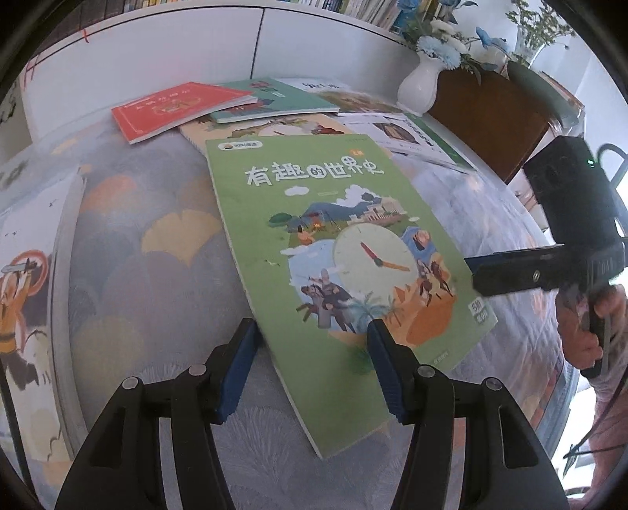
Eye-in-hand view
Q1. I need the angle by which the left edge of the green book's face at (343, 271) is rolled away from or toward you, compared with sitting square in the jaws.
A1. toward me by 12°

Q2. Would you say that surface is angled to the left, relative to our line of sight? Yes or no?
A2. no

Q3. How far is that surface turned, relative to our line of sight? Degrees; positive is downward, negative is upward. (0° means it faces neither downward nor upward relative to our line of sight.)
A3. -28

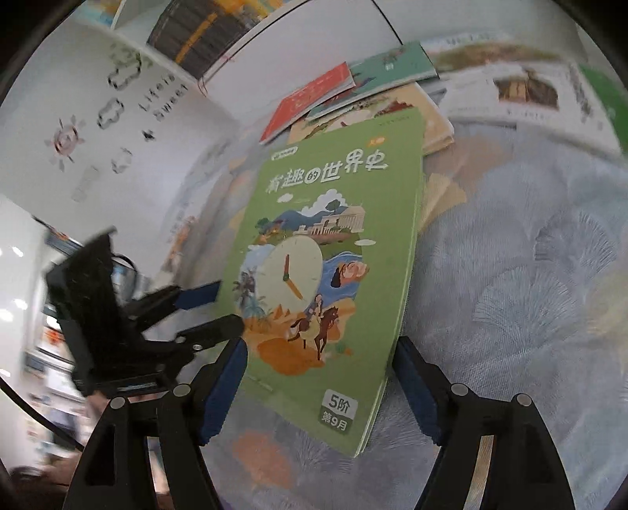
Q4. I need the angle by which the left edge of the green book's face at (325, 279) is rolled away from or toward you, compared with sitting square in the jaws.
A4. away from me by 38°

